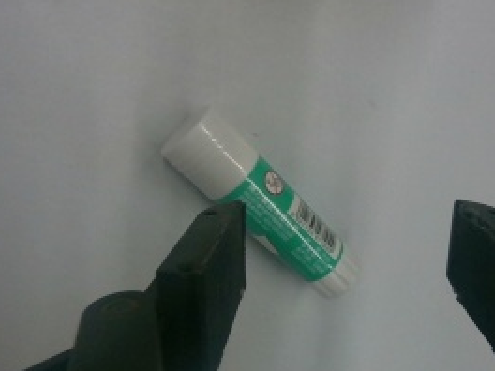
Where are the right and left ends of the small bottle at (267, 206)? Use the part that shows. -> (349, 286) and (183, 124)
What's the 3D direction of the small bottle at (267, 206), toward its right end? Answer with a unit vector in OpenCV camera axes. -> [0.68, 0.67, 0.28]
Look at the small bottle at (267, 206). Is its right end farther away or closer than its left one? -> Farther away.
